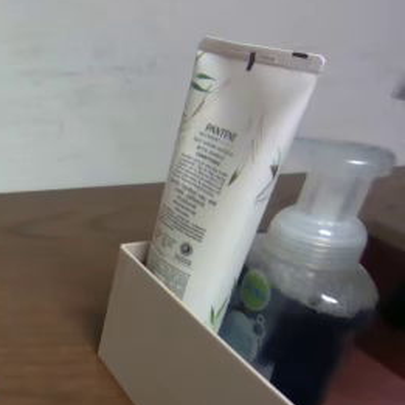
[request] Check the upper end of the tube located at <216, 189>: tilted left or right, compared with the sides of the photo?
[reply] Right.
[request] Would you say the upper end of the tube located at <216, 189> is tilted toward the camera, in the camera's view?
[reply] Yes.
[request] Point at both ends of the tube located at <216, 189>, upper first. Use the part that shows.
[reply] <259, 39> and <178, 320>
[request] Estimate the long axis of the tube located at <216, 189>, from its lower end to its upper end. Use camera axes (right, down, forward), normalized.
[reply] (0.21, -0.94, -0.25)
